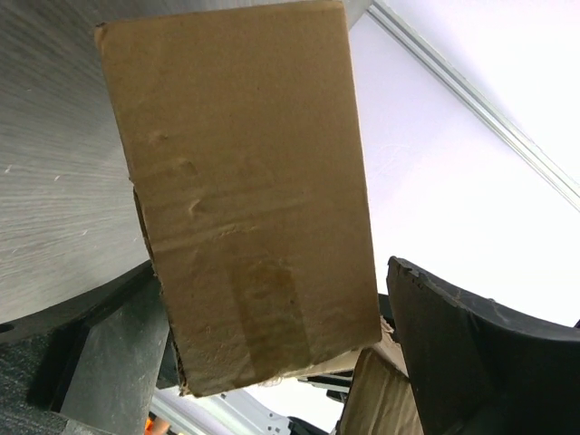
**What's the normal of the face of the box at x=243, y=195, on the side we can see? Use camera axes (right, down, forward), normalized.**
(0.25, 0.26, -0.93)

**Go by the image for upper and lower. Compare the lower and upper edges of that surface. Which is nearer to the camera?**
Upper.

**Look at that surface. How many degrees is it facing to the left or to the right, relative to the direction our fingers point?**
Right by 16 degrees.

